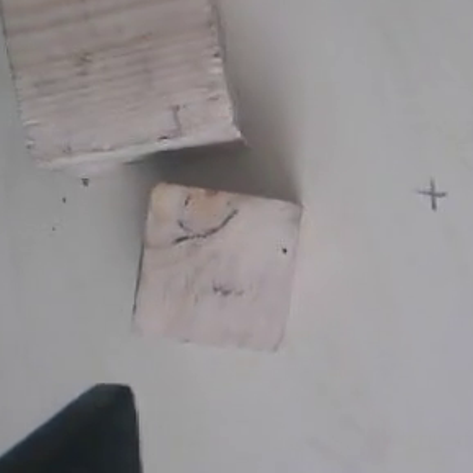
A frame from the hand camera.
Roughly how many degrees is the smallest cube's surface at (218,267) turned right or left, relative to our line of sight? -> left by 7°
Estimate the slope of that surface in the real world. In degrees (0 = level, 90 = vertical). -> 2°
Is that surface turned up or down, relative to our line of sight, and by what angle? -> 0°
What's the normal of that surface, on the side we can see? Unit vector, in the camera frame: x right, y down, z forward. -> x=-0.09, y=-0.03, z=-0.99
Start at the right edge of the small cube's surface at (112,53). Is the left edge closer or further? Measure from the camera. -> further
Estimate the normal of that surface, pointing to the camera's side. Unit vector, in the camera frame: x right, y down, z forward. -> x=-0.10, y=0.00, z=-1.00
